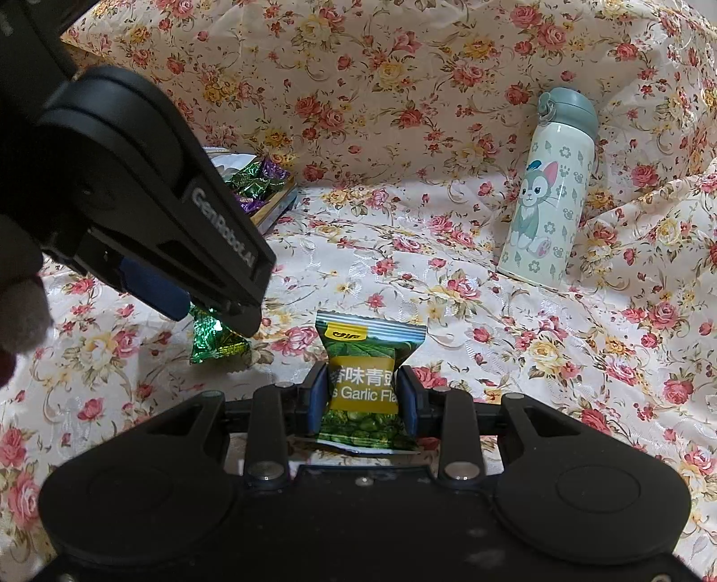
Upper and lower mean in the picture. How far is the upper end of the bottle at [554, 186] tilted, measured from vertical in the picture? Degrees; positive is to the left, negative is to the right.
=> -12
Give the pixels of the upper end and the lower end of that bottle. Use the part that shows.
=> [571, 89] and [528, 282]
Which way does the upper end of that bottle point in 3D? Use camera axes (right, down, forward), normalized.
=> [0.23, -0.94, -0.26]
